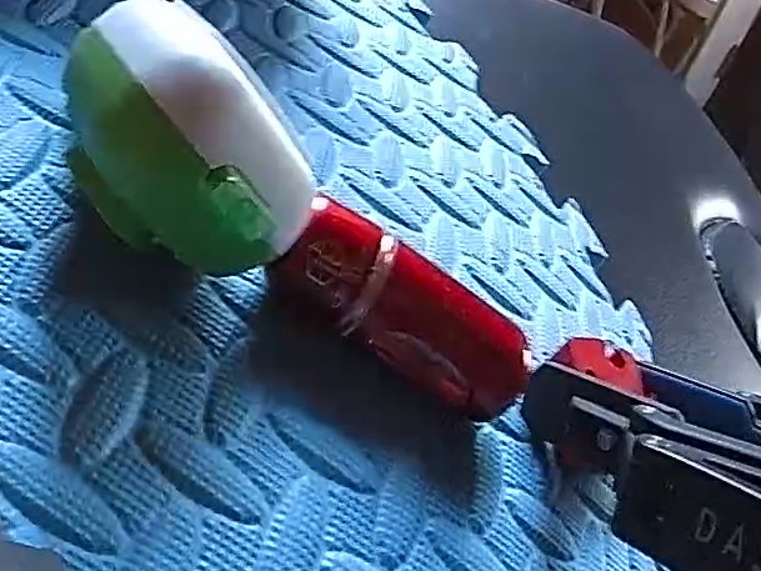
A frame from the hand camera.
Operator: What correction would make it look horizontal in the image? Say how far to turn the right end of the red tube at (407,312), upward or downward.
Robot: turn it 38° up
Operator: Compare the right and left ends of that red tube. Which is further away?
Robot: right
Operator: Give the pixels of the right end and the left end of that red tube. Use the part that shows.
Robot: (515,401) and (293,228)
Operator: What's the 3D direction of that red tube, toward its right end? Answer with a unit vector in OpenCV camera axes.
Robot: [0.80, 0.54, 0.27]
